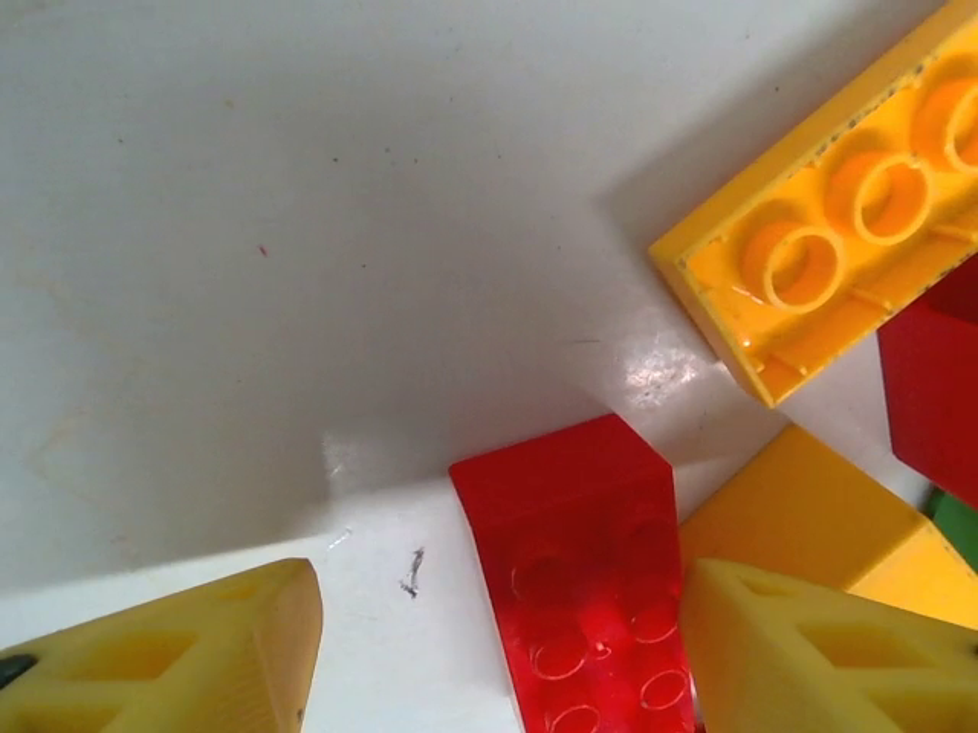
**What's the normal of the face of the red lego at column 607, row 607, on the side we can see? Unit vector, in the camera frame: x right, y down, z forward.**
x=0.19, y=0.34, z=-0.92

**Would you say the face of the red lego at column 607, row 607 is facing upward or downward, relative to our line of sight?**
Downward.

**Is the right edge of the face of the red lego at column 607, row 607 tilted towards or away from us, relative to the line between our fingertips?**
Away from us.

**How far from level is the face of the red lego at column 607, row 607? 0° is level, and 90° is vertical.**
2 degrees.

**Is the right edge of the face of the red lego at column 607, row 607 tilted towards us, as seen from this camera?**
Nope.

